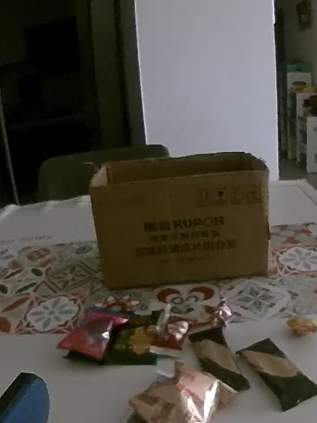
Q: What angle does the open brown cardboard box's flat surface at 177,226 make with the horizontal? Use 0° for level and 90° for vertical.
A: 90 degrees
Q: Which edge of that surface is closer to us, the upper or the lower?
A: upper
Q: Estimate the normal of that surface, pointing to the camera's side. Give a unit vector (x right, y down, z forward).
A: (-0.03, 0.34, -0.94)
